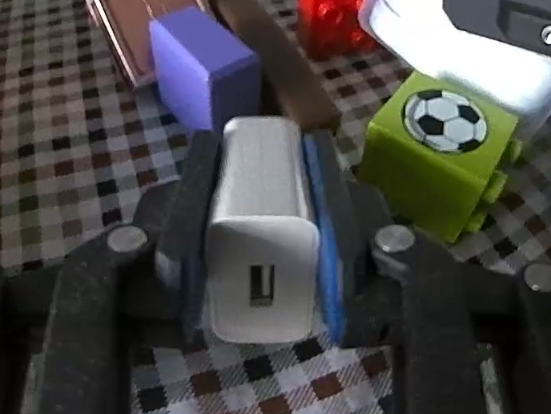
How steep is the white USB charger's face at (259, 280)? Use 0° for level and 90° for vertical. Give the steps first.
Normal (right, down, forward): x=0.02, y=0.55, z=-0.83
Up: x=0.03, y=-0.57, z=-0.82
Result: 68 degrees
